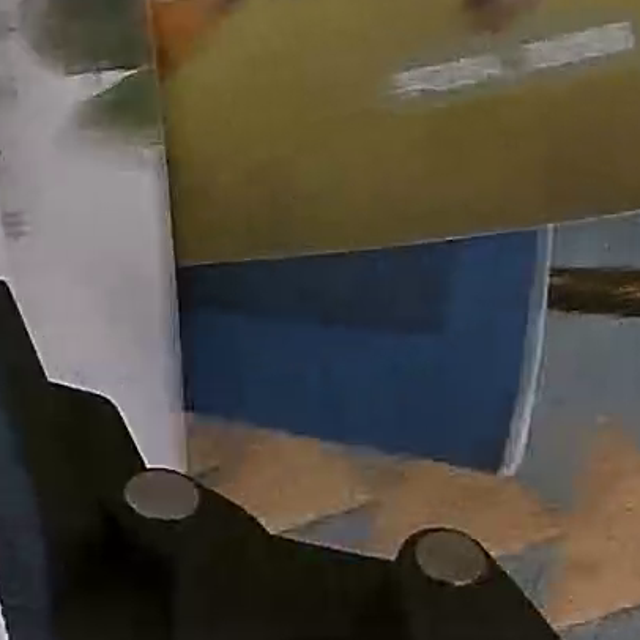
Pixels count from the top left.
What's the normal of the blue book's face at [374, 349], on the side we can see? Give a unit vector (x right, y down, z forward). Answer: x=-0.42, y=0.14, z=-0.90
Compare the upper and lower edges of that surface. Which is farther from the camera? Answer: lower
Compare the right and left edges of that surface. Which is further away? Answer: left
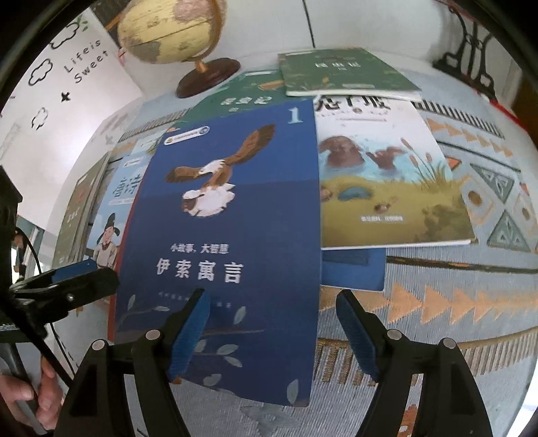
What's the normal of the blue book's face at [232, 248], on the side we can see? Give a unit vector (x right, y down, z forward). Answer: x=-0.23, y=-0.39, z=-0.89
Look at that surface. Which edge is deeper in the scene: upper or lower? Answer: upper
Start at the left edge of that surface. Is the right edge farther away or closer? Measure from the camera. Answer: closer
